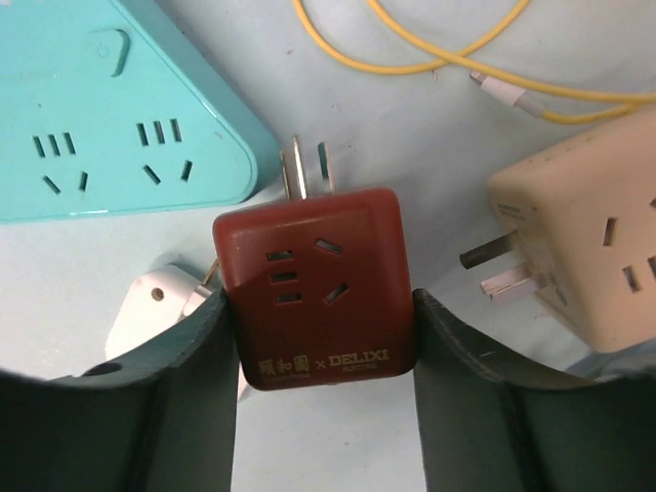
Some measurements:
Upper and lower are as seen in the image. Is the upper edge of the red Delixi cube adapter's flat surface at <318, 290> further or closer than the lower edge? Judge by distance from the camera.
closer

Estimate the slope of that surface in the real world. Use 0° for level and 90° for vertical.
4 deg

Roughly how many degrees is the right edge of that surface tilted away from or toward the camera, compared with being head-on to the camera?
toward by 6 deg

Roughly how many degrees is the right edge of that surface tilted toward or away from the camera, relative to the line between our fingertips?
toward by 3 deg

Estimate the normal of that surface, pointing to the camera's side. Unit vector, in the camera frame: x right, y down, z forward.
[-0.07, 0.16, -0.98]

